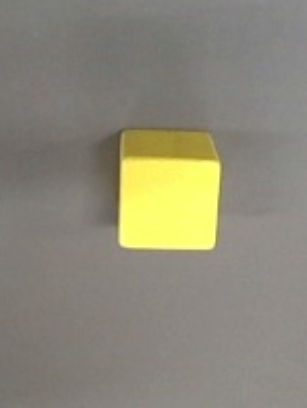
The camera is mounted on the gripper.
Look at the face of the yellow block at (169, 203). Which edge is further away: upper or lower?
the lower edge
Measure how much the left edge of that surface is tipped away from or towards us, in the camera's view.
2° towards us
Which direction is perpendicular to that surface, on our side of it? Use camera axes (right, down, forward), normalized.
x=0.01, y=0.35, z=-0.94
